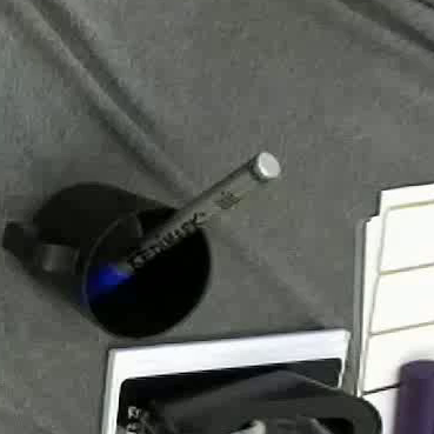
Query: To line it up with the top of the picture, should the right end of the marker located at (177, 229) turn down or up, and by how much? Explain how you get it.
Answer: Ends: right (274, 157); left (87, 295)
Result: Turn it 37° down
